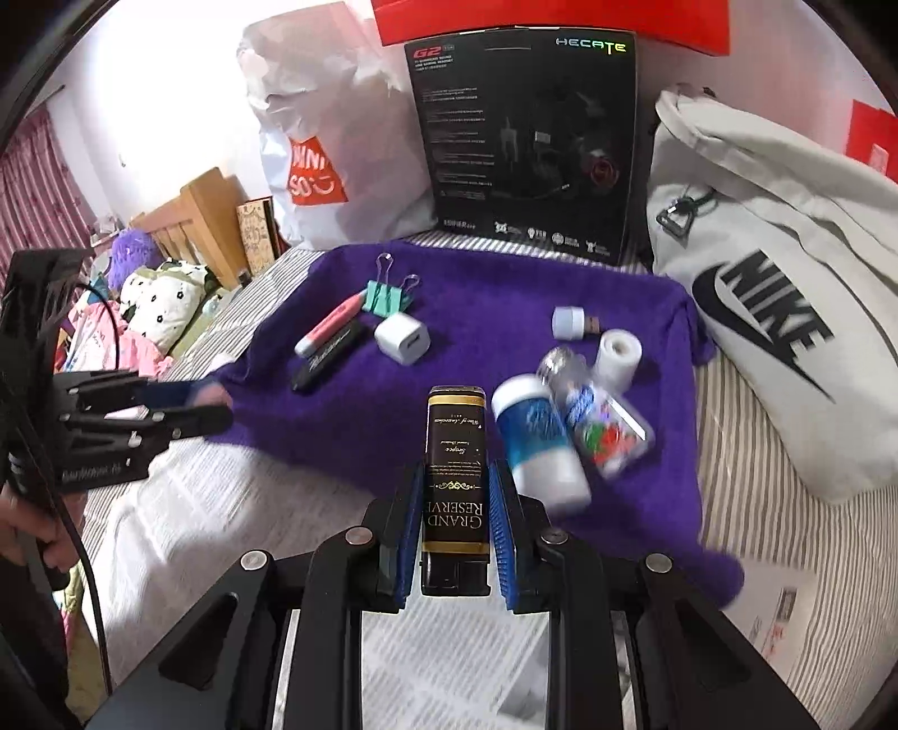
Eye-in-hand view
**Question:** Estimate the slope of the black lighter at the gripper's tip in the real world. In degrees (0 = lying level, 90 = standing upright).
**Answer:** 11°

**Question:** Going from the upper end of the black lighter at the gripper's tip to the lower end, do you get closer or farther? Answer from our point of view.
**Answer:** Closer

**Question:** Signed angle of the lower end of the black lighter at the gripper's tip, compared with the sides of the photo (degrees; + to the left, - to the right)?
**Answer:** 0

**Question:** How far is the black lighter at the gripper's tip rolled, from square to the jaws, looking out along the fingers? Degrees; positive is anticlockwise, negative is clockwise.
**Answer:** 0

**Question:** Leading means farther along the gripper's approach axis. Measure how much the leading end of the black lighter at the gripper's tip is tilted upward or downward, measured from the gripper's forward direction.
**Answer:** 48° up

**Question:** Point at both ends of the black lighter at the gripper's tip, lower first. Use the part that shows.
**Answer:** (455, 597) and (456, 386)

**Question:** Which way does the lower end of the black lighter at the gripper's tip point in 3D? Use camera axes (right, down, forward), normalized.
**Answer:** x=-0.01, y=0.87, z=-0.49

